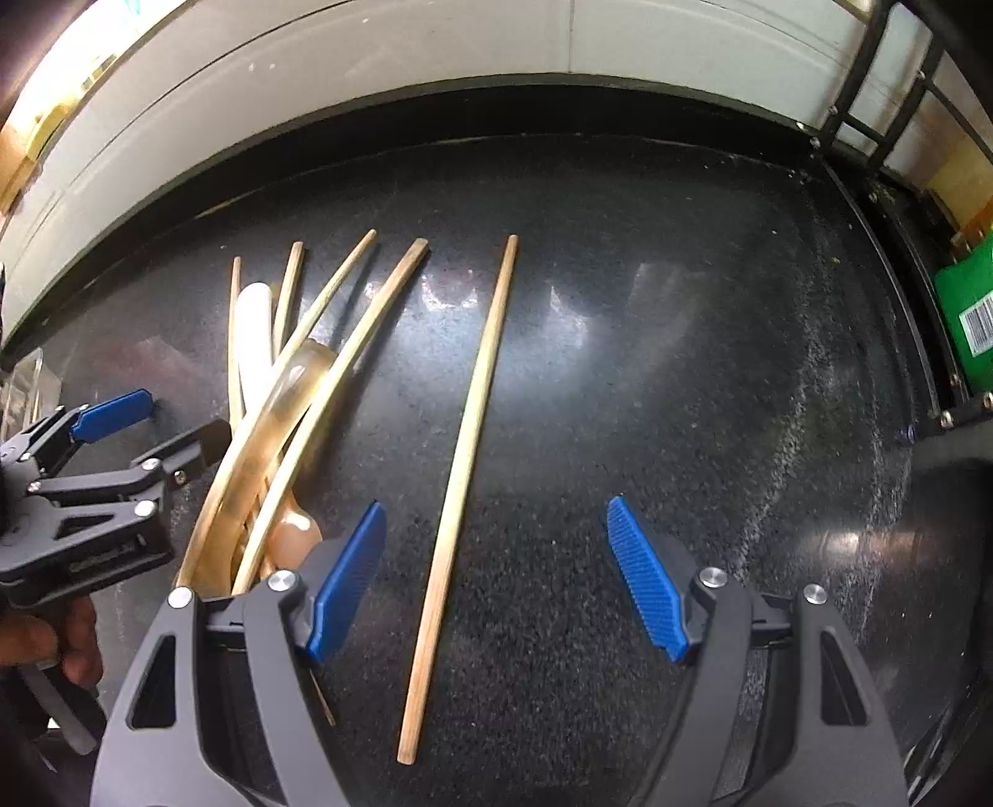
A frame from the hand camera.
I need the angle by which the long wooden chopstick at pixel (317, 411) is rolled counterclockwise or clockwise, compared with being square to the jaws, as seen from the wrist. clockwise by 27°
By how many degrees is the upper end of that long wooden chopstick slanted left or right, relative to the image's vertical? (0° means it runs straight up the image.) right by 28°
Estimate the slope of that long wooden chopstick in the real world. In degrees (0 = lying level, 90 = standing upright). 5°
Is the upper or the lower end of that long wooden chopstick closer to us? the lower end
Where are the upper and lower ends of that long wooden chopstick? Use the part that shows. (425, 240) and (237, 596)
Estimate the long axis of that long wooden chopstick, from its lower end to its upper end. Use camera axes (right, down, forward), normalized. (0.38, -0.86, 0.34)
